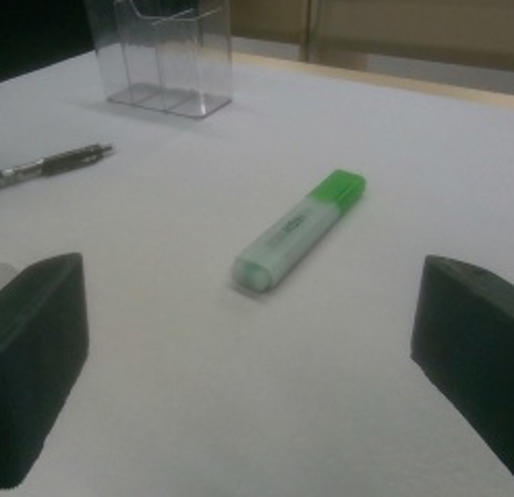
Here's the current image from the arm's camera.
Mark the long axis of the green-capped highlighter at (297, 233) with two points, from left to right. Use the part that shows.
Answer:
(240, 289) and (357, 173)
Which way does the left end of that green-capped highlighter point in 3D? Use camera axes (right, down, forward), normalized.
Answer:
(-0.56, 0.52, -0.65)
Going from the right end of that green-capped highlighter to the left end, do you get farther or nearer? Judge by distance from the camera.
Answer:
nearer
